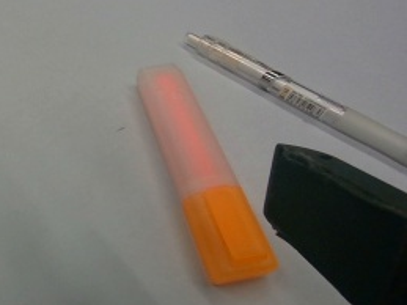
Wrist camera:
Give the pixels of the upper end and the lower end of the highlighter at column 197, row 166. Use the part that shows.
column 154, row 65 and column 246, row 281
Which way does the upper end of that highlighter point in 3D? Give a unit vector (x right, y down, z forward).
(-0.34, -0.82, 0.46)
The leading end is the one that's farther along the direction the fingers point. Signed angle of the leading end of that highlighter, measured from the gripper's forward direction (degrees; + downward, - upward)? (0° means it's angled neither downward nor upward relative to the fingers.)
-35
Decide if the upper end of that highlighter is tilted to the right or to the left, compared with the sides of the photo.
To the left.
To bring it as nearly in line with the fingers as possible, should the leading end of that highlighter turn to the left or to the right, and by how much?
Turn it 10° to the right.
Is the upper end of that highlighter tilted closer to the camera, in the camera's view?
Nope.
